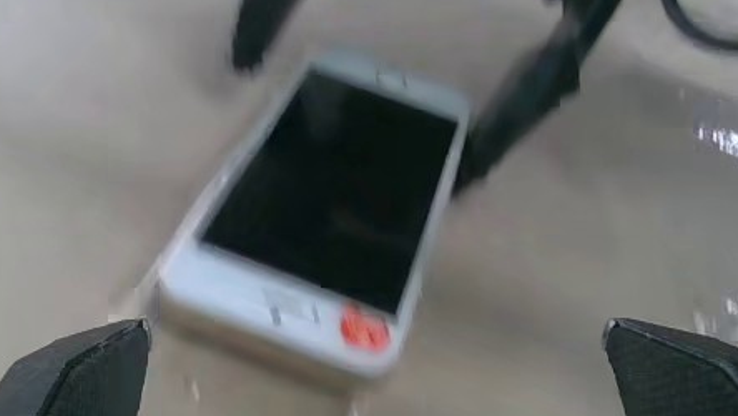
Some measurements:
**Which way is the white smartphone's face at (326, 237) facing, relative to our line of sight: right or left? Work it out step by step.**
Normal (right, down, forward): (0.24, -0.72, -0.65)
Result: Right.

